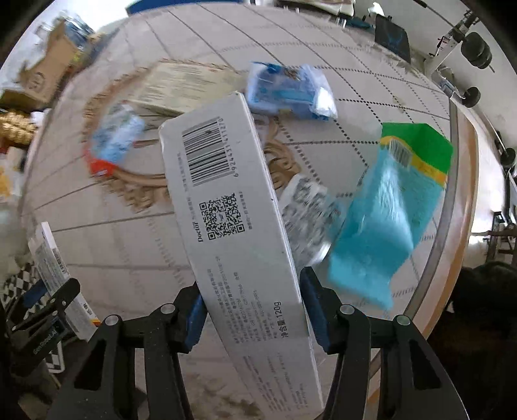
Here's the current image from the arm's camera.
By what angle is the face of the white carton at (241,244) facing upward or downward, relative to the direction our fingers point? up by 8 degrees
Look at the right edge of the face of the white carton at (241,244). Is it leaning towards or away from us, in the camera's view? towards
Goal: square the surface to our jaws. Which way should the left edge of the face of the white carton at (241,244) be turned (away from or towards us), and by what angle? turn it towards us by 5 degrees
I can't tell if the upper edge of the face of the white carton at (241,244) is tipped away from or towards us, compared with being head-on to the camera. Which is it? towards
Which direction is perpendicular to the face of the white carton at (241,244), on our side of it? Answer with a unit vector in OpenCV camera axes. [-0.07, 0.07, -0.99]
